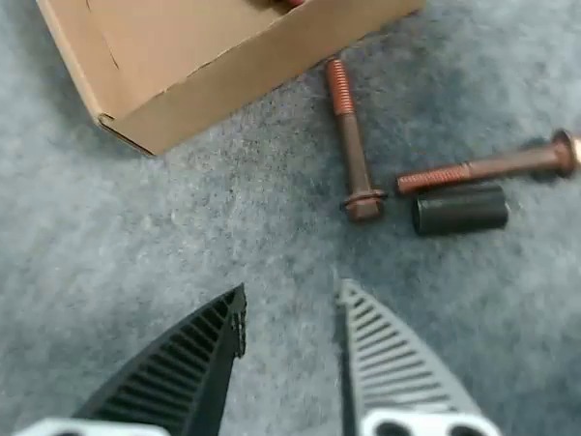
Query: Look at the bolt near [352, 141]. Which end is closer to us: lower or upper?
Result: the lower end
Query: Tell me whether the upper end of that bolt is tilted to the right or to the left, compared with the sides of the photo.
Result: to the left
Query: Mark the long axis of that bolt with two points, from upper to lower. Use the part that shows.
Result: [333, 59] and [369, 218]
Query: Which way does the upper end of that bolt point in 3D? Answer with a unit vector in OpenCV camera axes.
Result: (-0.17, -0.95, 0.27)
